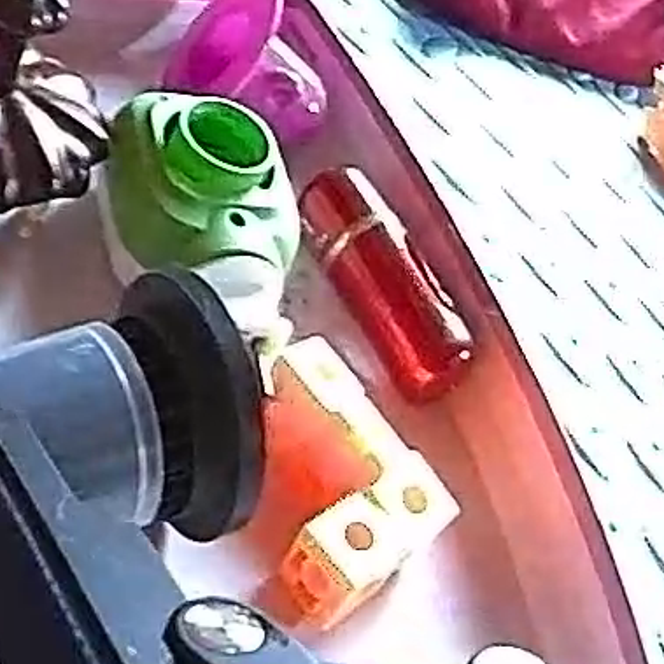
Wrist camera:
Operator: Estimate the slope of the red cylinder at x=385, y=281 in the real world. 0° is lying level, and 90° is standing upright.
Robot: 3°
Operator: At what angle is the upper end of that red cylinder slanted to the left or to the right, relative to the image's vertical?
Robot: to the left by 31°
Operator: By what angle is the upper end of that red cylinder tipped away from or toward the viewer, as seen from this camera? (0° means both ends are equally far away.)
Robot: away from the viewer by 19°
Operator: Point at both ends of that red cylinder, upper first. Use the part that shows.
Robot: x=317, y=175 and x=449, y=389
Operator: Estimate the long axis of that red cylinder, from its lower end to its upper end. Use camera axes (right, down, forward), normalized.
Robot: (-0.51, -0.80, 0.31)
